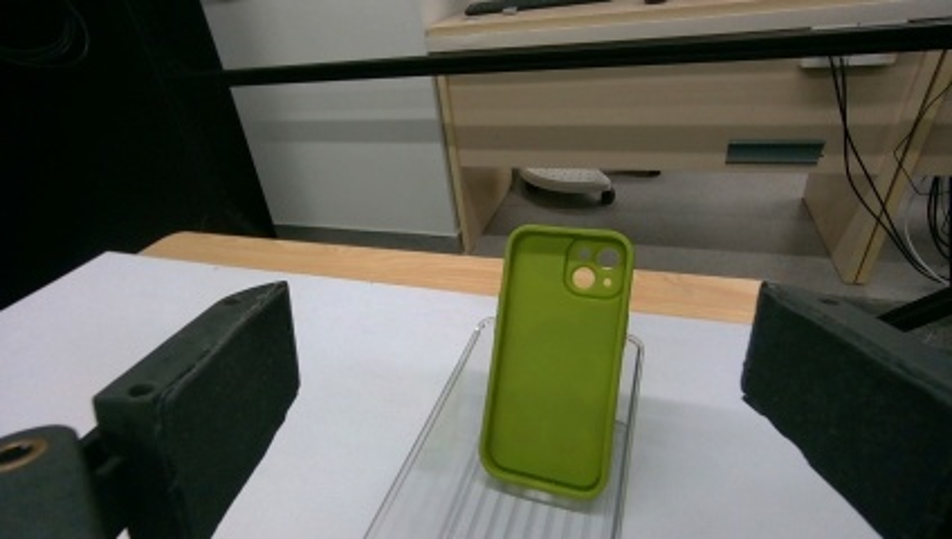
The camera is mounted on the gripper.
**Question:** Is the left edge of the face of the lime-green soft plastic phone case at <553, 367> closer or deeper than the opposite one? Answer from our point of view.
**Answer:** Deeper.

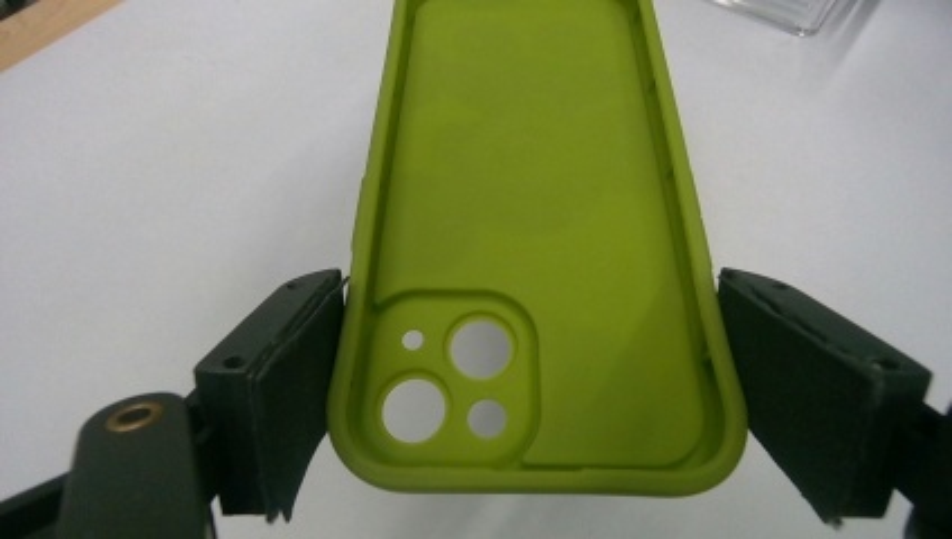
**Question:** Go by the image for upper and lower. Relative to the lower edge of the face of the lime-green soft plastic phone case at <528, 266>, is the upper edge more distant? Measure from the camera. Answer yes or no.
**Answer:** Yes.

